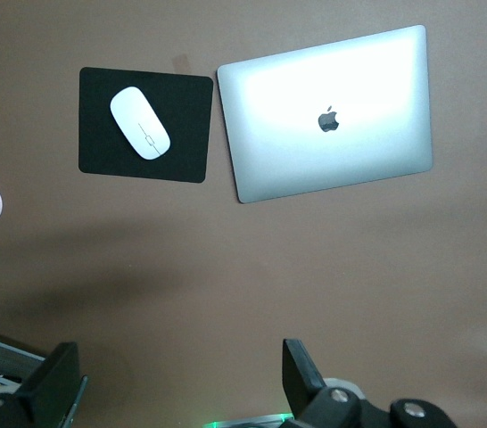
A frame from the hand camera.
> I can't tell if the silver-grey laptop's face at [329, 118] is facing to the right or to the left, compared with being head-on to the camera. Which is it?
Right.
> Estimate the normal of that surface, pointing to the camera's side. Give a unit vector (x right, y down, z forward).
x=0.07, y=0.20, z=-0.98
